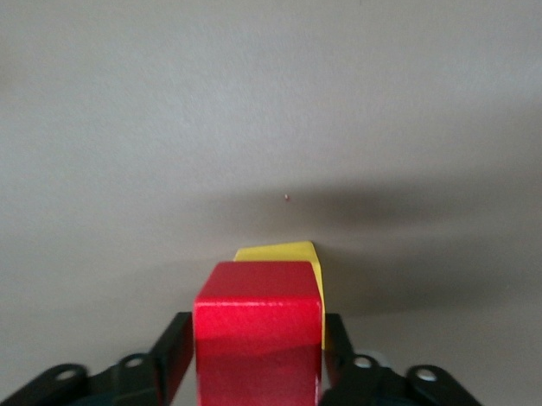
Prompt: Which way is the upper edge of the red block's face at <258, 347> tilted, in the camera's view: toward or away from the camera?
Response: Toward.

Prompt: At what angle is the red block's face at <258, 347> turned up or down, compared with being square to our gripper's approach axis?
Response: 1° down.

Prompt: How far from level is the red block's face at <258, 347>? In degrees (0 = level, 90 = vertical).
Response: 2°.

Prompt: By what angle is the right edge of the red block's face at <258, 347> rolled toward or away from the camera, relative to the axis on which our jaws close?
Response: 0°.

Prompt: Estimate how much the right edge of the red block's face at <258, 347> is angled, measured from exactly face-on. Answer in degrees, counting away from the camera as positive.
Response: -3

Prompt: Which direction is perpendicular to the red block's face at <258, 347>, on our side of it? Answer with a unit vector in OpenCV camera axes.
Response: (-0.02, 0.11, -0.99)

